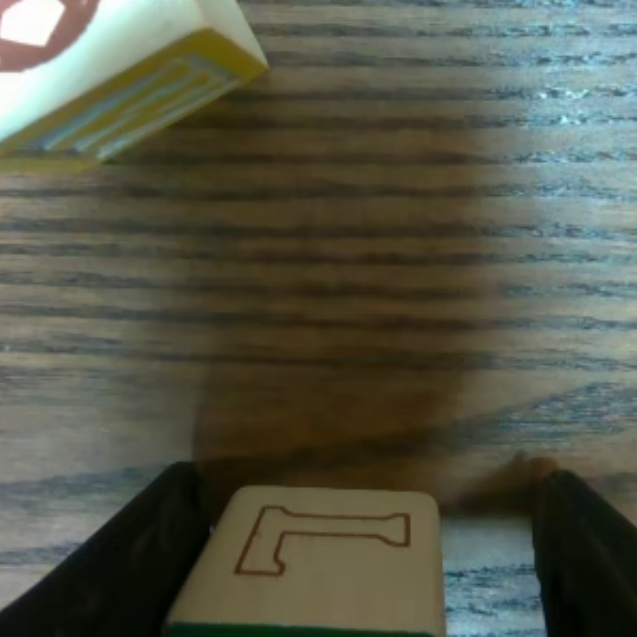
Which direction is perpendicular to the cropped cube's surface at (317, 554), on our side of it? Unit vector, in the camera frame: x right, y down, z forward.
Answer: [-0.01, -0.98, -0.21]
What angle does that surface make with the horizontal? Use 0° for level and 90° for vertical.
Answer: 90°
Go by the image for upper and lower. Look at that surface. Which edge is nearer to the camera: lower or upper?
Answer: The lower edge
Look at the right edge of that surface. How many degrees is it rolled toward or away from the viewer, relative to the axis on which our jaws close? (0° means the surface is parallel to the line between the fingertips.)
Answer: 0°
